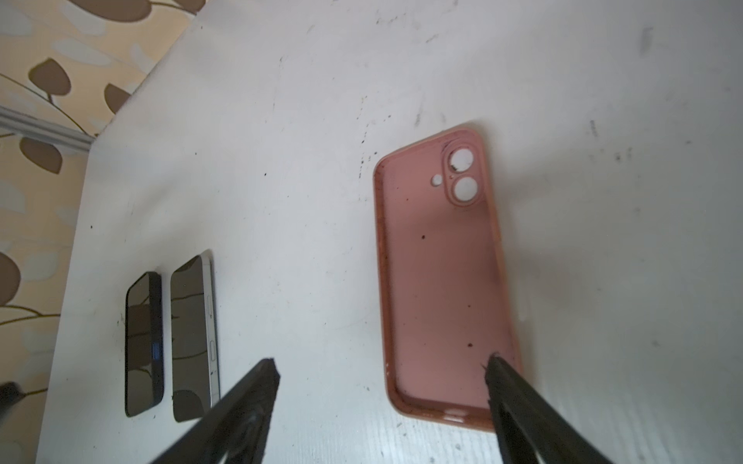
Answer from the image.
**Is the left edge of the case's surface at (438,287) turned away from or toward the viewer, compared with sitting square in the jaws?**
Away from the viewer.

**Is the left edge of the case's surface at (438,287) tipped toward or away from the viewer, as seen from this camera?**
Away from the viewer.

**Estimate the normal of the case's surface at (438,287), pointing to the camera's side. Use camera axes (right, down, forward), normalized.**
(-0.53, -0.16, -0.84)

